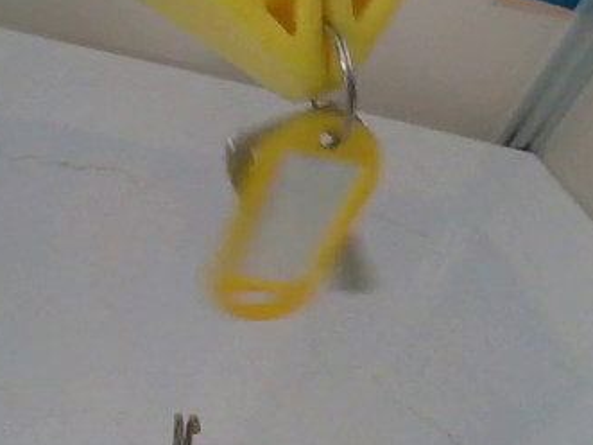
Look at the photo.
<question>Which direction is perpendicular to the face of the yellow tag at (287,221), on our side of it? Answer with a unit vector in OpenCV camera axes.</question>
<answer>[0.13, 0.55, -0.83]</answer>
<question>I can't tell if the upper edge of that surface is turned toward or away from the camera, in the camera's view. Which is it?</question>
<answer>Toward.</answer>
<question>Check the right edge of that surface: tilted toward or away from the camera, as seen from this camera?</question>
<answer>Away.</answer>
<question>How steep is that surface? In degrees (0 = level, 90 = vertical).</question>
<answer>88°.</answer>
